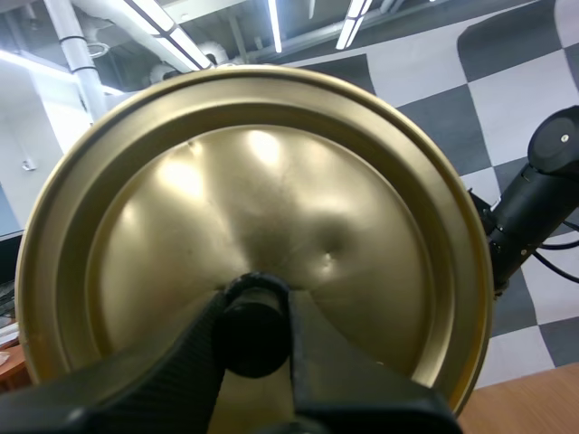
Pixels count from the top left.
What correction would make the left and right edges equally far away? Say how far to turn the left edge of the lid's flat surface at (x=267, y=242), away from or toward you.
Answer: turn it toward me by 4 degrees
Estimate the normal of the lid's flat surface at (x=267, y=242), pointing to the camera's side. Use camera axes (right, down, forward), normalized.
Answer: [0.00, -0.01, -1.00]
